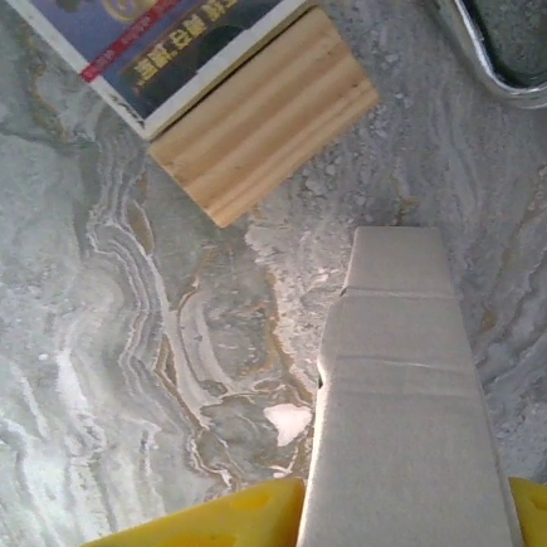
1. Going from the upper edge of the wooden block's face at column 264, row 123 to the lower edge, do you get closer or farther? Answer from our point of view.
farther
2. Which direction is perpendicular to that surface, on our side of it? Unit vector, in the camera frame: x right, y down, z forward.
(0.07, 0.42, -0.91)
